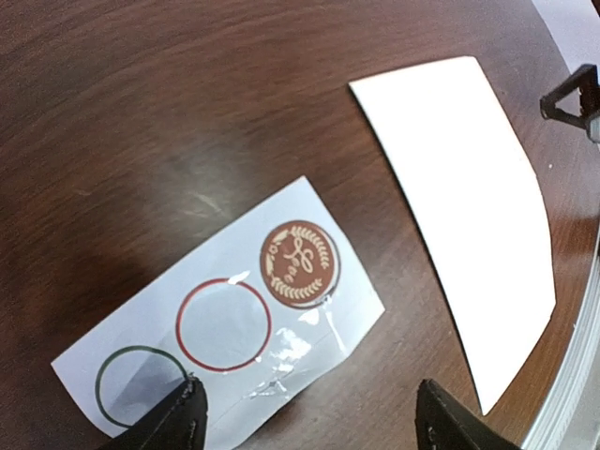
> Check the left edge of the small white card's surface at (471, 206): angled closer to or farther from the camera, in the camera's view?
Closer to the camera.
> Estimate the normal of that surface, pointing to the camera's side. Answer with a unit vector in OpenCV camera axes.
[0.43, -0.12, -0.90]
